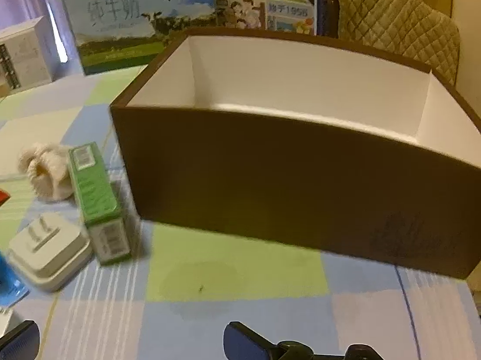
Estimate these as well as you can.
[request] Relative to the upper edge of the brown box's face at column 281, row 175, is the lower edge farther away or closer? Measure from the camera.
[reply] Farther away.
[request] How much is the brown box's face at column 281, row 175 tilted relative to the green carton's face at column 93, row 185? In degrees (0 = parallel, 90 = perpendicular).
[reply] 89 degrees.
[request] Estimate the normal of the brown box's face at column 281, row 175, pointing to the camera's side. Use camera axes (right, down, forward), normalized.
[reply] x=-0.15, y=0.62, z=-0.77
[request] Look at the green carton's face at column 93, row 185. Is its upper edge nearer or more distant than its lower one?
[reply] More distant.
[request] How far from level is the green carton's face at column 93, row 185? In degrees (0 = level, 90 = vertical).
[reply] 2 degrees.
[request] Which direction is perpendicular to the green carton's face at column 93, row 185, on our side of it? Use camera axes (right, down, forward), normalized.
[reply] x=0.03, y=-0.78, z=-0.63
